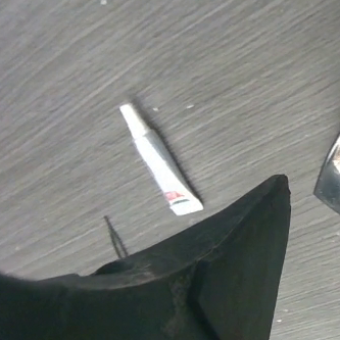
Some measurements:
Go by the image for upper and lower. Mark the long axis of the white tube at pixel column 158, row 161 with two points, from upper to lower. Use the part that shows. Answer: column 123, row 104 and column 192, row 215
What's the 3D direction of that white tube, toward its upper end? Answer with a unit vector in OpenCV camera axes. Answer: x=-0.47, y=-0.83, z=-0.30
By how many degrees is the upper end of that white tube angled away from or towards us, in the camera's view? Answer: towards us by 16 degrees
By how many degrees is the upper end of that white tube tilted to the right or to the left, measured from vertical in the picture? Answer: to the left by 32 degrees
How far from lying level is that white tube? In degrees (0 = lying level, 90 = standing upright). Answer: 5 degrees
